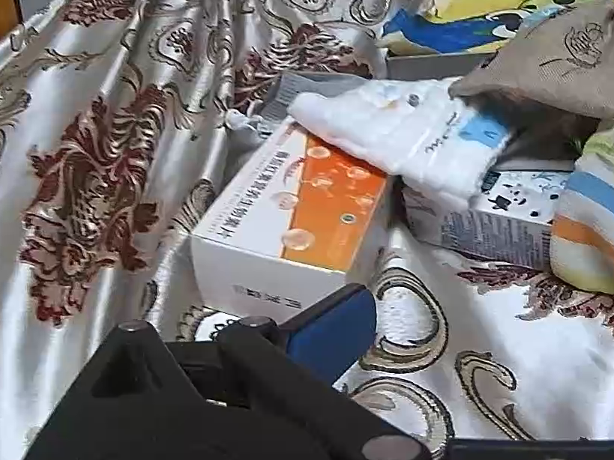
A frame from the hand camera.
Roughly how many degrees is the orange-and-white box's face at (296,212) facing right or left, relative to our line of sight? 3 deg left
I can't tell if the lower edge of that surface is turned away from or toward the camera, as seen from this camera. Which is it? toward
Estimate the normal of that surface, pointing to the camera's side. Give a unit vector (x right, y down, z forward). (-0.02, -0.78, -0.62)
